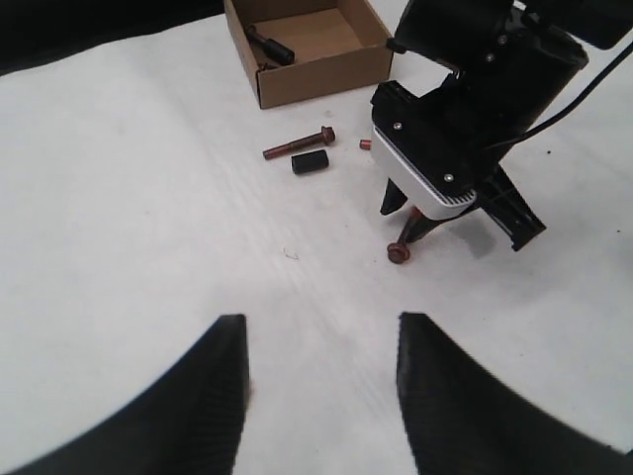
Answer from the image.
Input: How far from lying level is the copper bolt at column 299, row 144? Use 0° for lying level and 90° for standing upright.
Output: 5°
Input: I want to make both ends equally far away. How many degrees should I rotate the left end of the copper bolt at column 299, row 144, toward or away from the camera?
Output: turn it 9° away from the camera
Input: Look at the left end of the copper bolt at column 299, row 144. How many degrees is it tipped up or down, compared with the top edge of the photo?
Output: 18° down
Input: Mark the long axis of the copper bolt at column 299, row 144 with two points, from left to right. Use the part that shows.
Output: column 264, row 156 and column 334, row 133
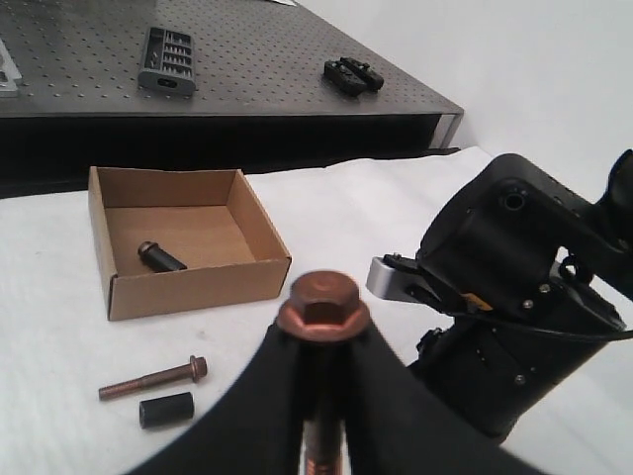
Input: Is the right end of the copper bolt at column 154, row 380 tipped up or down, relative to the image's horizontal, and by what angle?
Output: 15° up
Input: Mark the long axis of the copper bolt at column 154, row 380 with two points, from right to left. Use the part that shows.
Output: column 206, row 366 and column 98, row 394
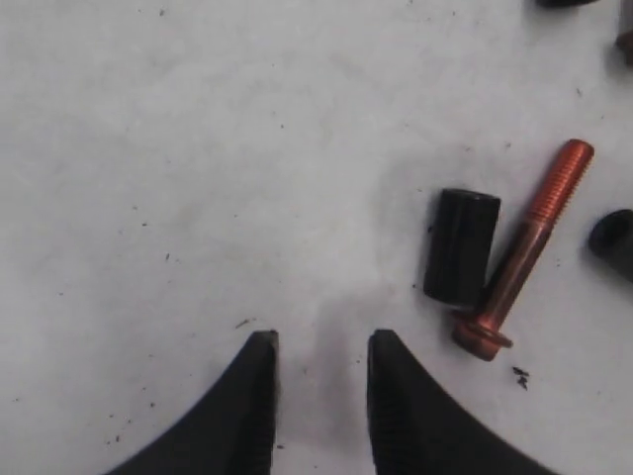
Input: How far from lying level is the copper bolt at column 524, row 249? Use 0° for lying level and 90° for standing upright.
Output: 8°
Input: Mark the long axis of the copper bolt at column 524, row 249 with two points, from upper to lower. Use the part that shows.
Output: column 581, row 140 and column 471, row 353
